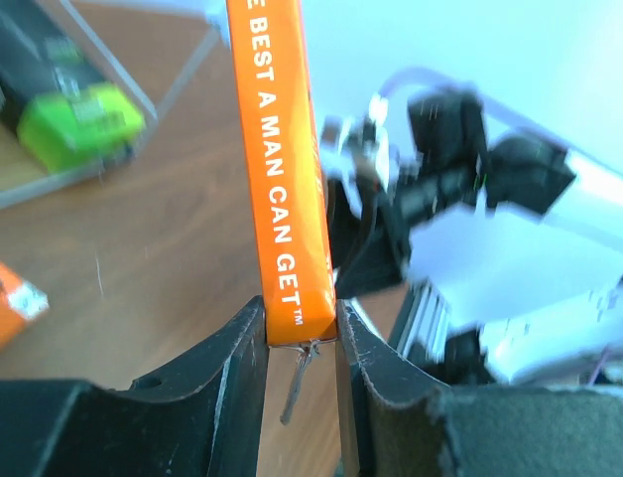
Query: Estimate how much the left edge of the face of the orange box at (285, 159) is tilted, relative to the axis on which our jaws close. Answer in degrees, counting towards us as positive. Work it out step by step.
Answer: Normal (right, down, forward): x=-0.03, y=-0.02, z=-1.00
Line between the fingertips: x=1.00, y=0.00, z=-0.02
Result: -1
